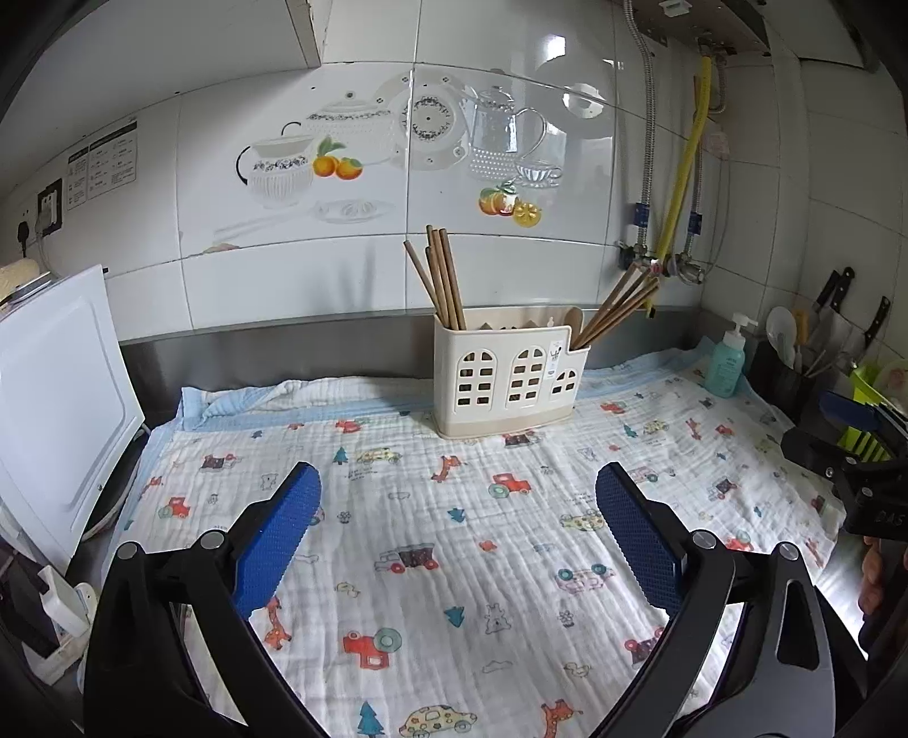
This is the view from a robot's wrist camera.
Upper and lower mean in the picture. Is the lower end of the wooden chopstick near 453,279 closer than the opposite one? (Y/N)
N
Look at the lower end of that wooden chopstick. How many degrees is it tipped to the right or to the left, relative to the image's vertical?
To the right by 11°
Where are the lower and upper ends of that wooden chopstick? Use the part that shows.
462,330 and 442,228
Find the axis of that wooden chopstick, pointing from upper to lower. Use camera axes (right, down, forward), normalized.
x=0.18, y=0.79, z=0.58
